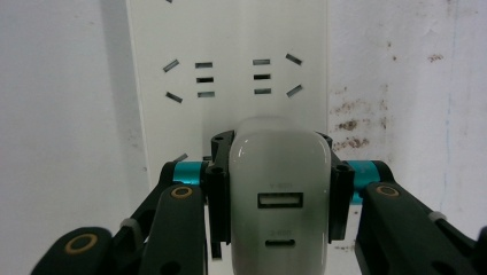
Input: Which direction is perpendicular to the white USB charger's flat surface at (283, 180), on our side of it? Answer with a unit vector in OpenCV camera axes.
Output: [0.01, 0.17, -0.99]
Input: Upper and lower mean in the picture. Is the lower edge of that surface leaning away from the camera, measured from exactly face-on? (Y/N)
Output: Y
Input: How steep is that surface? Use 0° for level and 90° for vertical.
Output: 1°
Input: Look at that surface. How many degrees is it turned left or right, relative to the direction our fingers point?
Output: 0°
